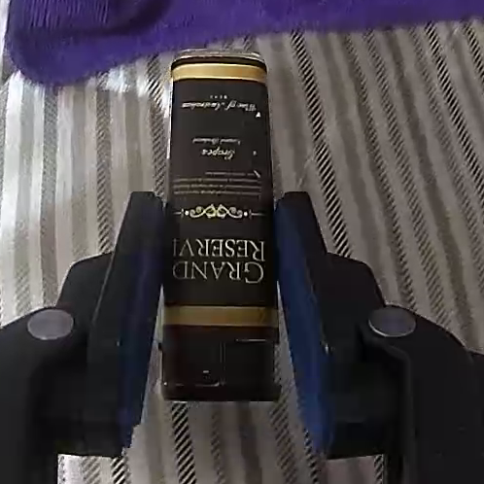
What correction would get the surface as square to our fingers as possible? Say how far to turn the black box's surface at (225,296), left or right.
turn it 1° right

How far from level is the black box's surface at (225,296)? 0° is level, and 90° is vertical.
7°

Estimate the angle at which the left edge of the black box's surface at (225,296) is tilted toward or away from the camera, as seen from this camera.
1° toward

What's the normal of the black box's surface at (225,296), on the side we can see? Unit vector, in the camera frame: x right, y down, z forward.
(0.04, -0.16, -0.99)

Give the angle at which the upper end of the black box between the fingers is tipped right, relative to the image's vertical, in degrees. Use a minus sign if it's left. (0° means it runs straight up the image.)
0

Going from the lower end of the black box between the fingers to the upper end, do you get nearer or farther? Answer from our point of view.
farther

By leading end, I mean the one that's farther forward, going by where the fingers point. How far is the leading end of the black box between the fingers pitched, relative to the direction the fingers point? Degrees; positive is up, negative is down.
45

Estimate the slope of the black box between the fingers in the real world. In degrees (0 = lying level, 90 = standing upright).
4°

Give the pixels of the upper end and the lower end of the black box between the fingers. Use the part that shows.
(220,51) and (222,401)

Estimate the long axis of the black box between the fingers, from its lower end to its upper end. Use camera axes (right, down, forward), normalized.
(-0.02, -0.98, 0.21)

